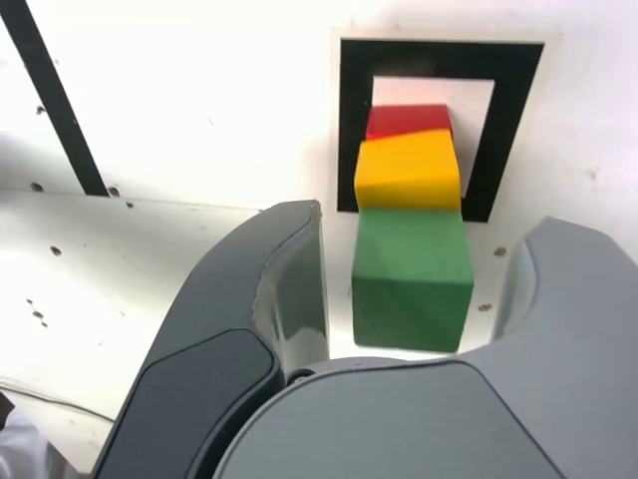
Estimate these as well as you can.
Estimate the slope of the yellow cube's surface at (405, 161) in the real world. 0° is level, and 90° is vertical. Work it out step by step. Normal (right, down, forward): x=-0.18, y=-0.77, z=-0.62
Up: x=-0.15, y=0.62, z=-0.77
Result: 88 degrees
